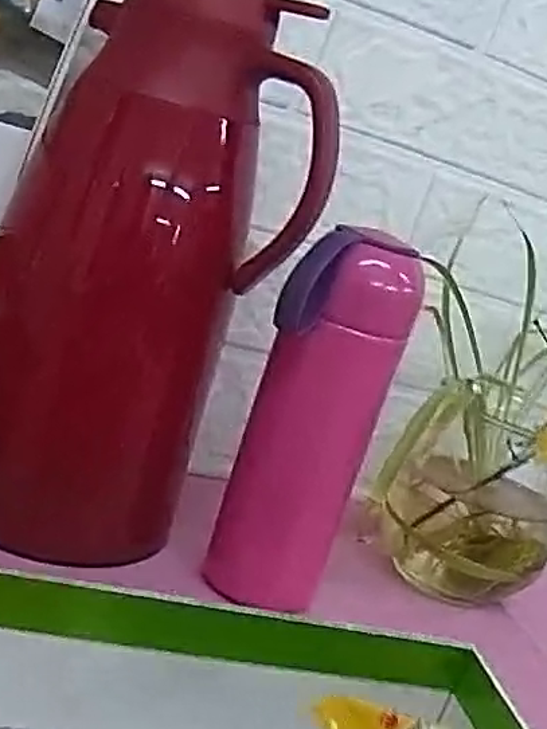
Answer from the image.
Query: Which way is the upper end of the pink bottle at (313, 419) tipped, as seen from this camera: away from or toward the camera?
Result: toward
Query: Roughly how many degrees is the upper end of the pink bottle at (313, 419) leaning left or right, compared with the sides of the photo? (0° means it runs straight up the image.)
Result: 20 degrees right
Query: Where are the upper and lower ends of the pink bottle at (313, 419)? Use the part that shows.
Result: (384, 235) and (247, 605)
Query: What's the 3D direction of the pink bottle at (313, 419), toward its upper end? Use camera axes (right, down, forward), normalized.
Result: x=0.32, y=-0.91, z=-0.27
